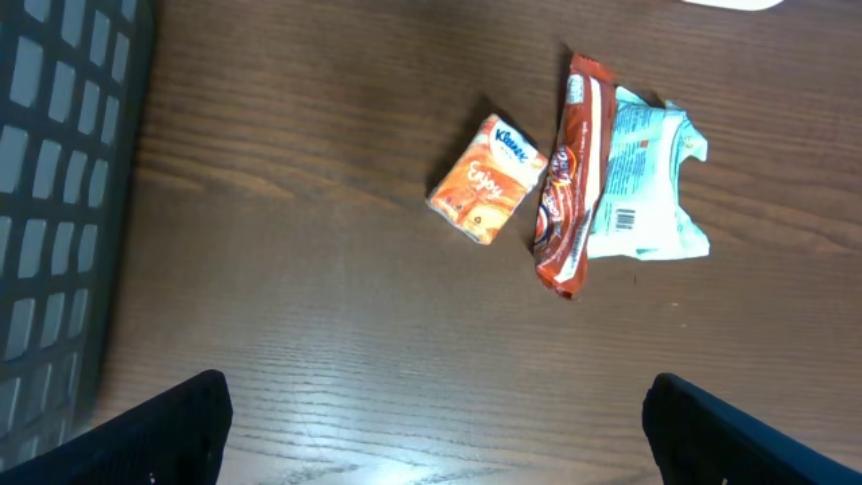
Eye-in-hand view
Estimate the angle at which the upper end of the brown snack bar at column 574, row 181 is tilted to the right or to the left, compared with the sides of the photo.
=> Right by 11°.
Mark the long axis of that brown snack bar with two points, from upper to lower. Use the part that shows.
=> column 599, row 56 and column 551, row 294
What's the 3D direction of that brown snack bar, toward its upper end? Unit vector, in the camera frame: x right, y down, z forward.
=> [0.18, -0.98, -0.06]
